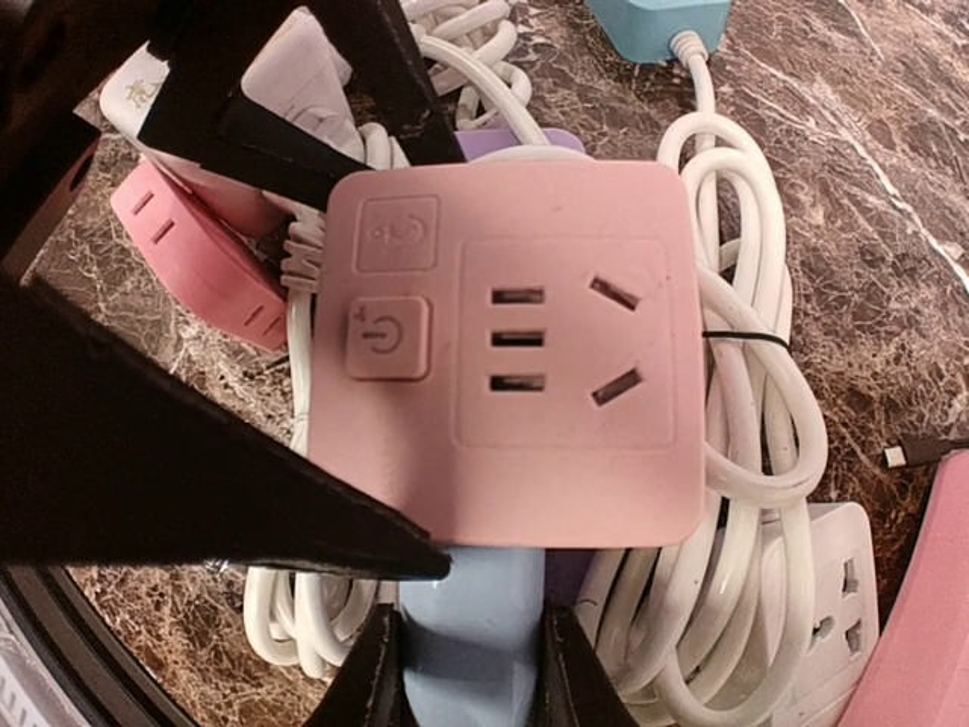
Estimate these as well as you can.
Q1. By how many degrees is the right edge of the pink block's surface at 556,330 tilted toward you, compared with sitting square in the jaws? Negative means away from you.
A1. 6

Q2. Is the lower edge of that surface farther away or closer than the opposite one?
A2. closer

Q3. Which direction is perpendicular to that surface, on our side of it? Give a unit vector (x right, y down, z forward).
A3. (-0.09, -0.16, -0.98)

